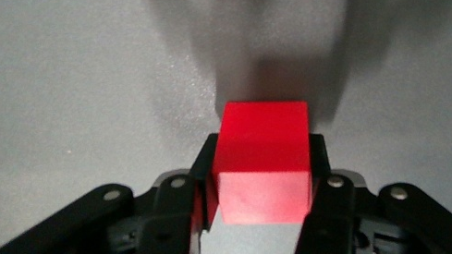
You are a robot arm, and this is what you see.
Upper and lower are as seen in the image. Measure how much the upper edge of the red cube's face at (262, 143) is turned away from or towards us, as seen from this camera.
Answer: away by 42 degrees
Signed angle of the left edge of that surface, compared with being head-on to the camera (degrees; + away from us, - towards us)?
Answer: 1
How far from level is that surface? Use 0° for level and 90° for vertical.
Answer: 88 degrees
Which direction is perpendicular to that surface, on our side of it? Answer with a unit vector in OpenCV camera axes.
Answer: x=-0.07, y=-0.70, z=-0.71
